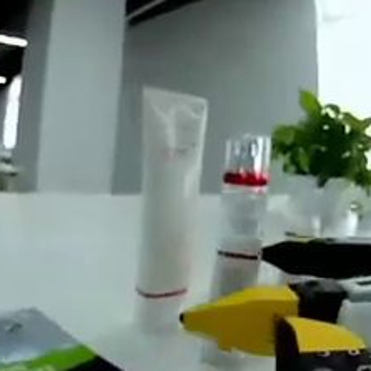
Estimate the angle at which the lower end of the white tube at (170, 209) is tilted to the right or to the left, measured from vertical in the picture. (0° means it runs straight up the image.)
5 deg to the left.
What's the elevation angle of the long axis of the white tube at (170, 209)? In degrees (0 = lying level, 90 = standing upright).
88 deg.
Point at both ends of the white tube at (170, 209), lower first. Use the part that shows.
(158, 329) and (177, 88)
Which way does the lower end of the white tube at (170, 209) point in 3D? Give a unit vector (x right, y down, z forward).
[-0.07, 1.00, 0.03]
